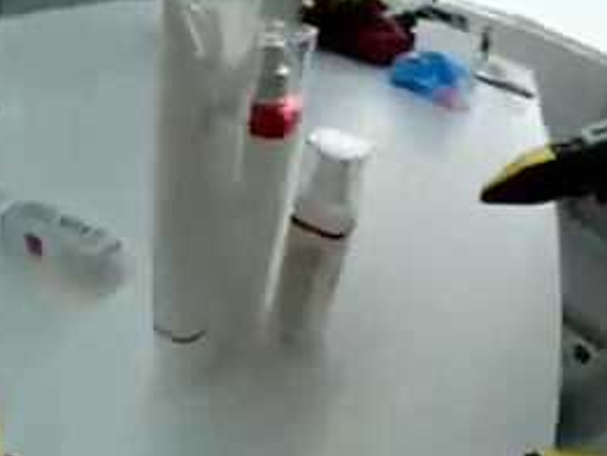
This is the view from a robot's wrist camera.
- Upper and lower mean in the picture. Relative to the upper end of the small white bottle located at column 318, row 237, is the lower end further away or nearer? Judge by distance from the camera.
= further away
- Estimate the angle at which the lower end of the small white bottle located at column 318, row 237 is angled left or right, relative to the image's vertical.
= 15 degrees left
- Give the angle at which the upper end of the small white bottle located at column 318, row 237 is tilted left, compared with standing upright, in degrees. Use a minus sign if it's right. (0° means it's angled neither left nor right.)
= 0
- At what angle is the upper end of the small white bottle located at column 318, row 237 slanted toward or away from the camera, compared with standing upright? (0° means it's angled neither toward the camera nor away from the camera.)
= 4 degrees away
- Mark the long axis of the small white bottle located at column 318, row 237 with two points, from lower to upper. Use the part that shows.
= column 289, row 341 and column 344, row 132
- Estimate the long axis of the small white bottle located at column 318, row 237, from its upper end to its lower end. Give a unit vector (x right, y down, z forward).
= x=-0.21, y=0.86, z=0.47
